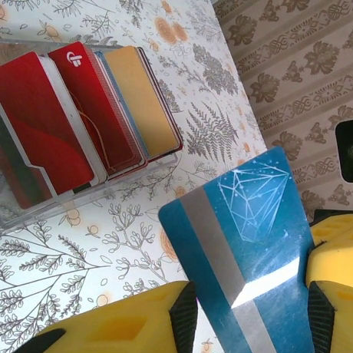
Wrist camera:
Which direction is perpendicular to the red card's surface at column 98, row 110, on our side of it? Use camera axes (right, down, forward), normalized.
[-0.12, 0.04, -0.99]

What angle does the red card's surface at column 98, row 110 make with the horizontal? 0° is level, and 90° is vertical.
59 deg

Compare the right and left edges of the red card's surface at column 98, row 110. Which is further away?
the left edge

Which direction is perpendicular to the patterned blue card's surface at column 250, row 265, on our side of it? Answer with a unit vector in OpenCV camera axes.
[0.33, -0.03, -0.94]

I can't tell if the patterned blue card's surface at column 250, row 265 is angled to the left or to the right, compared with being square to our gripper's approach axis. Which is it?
to the right

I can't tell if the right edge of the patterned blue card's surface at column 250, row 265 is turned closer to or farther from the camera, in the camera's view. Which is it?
farther from the camera

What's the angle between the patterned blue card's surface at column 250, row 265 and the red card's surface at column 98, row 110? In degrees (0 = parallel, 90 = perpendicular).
27 deg

